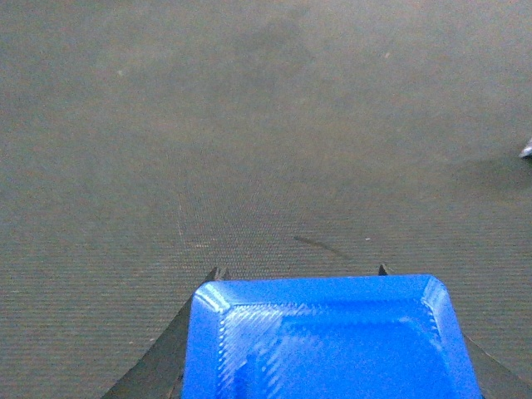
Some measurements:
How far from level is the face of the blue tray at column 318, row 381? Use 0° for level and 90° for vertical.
4 degrees.

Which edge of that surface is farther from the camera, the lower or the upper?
Upper.

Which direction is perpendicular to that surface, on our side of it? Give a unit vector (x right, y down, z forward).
[0.01, -0.66, -0.75]

